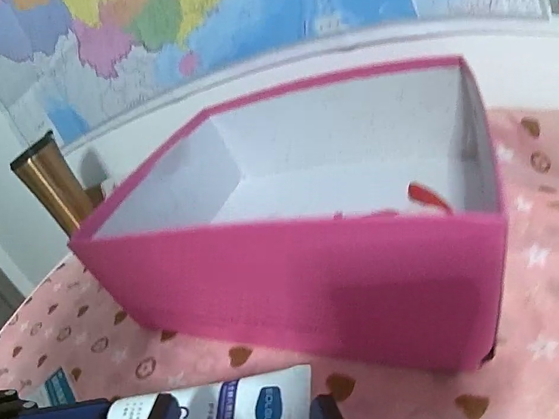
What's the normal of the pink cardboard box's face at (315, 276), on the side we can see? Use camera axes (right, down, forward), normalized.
(-0.36, 0.60, -0.71)
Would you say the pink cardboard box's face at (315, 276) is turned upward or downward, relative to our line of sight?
down
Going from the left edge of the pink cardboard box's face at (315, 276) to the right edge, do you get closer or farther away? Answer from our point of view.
closer
